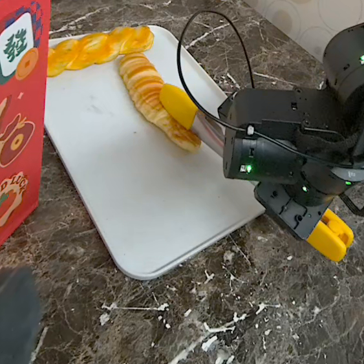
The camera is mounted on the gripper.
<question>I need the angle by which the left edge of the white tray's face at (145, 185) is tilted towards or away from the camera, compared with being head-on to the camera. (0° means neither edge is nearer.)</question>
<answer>13 deg towards the camera.</answer>
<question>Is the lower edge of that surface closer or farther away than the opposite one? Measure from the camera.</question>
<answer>Closer.</answer>
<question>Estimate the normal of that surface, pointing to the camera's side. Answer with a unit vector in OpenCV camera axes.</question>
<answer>x=0.24, y=-0.61, z=-0.75</answer>
